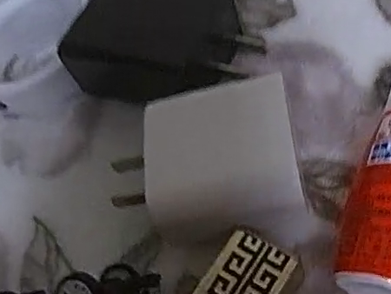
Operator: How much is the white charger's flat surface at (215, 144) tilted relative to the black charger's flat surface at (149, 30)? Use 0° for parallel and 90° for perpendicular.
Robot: 6 degrees.
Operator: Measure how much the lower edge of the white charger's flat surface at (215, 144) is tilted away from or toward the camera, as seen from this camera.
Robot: Toward the camera by 31 degrees.
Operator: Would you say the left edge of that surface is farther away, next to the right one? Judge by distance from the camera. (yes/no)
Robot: Yes.
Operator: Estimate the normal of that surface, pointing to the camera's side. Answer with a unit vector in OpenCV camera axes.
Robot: [-0.30, -0.49, -0.82]
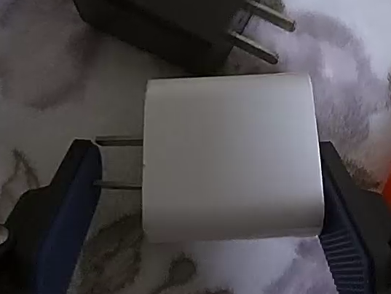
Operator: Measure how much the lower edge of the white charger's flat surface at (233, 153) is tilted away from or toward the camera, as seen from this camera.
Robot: Toward the camera by 13 degrees.
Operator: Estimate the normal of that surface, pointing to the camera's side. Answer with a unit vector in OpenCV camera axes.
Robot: [-0.17, -0.23, -0.96]
